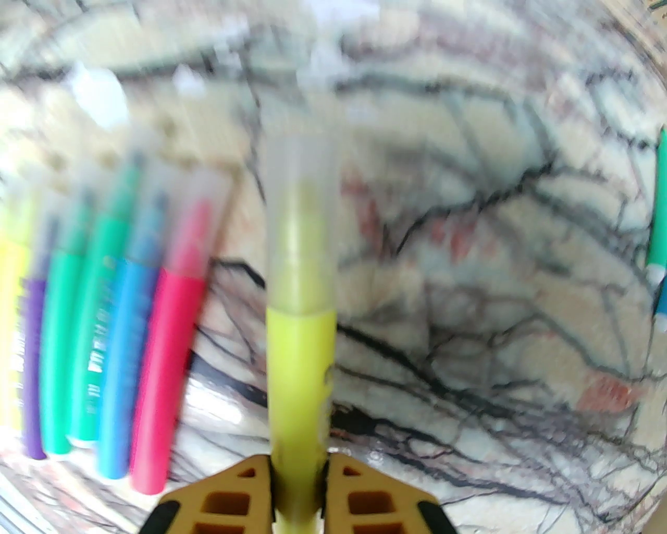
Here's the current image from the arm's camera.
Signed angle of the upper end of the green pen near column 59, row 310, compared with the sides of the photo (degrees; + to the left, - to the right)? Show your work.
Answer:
Ends: upper column 93, row 166; lower column 55, row 456
Result: -7
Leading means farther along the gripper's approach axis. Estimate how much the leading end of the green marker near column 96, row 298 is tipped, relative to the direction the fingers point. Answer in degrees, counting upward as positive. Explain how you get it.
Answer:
Ends: upper column 136, row 151; lower column 82, row 447
Axis, lower to upper (right, down, forward): (0.23, -0.97, 0.09)
Fingers: (-0.08, -0.45, 0.89)
Result: 59
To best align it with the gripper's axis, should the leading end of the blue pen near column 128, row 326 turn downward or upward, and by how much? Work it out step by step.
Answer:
Ends: upper column 166, row 172; lower column 113, row 480
Axis, lower to upper (right, down, forward): (0.24, -0.97, 0.07)
Fingers: (-0.08, -0.45, 0.89)
Result: turn it down by 60 deg
